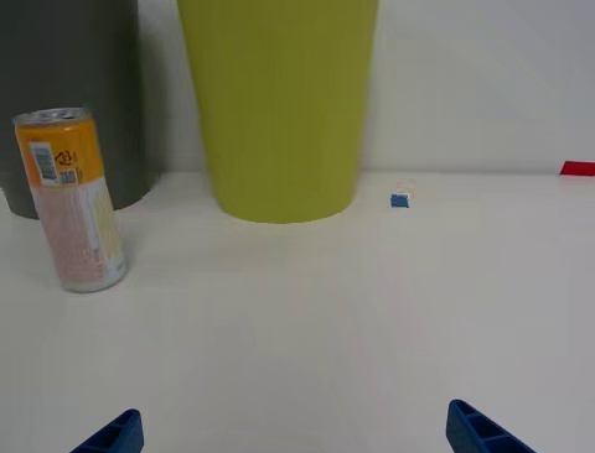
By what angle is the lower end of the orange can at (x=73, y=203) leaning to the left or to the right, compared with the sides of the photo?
15° to the right

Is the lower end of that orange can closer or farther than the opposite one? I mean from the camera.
farther

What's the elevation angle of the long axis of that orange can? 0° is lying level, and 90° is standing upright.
89°

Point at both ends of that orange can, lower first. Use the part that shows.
(x=96, y=289) and (x=49, y=109)

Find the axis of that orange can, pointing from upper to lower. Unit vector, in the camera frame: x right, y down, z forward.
(0.02, 0.91, 0.41)

